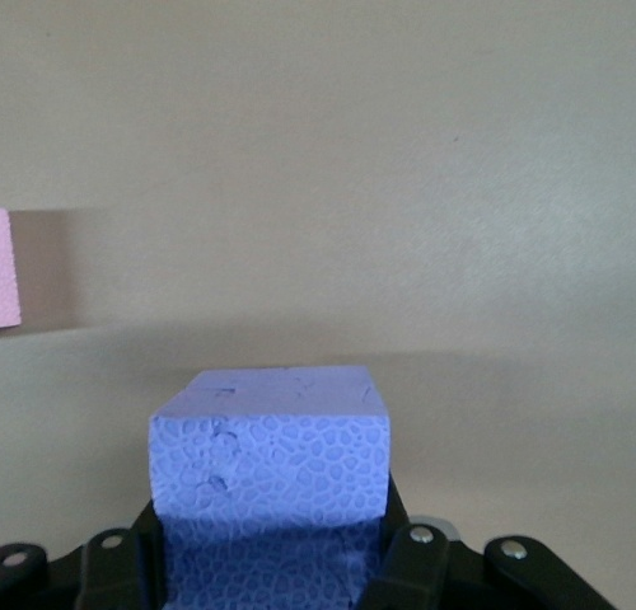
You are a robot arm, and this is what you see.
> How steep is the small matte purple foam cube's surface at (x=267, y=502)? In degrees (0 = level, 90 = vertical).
3 deg
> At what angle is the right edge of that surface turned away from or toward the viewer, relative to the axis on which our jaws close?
3 deg toward the viewer
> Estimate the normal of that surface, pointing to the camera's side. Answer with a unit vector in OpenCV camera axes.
(-0.03, 0.06, -1.00)
